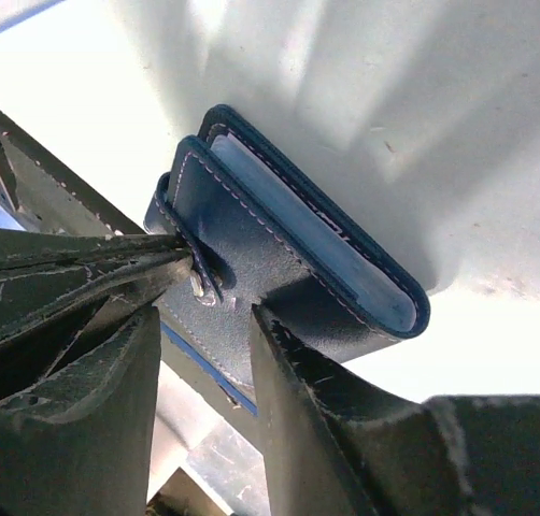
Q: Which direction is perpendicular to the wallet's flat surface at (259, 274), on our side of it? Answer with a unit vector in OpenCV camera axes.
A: x=-0.62, y=0.55, z=-0.56
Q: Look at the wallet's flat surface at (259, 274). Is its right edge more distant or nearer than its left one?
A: nearer
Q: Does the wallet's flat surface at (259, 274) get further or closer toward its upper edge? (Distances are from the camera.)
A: closer
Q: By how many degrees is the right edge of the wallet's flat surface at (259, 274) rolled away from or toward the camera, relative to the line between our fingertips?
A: 44 degrees toward
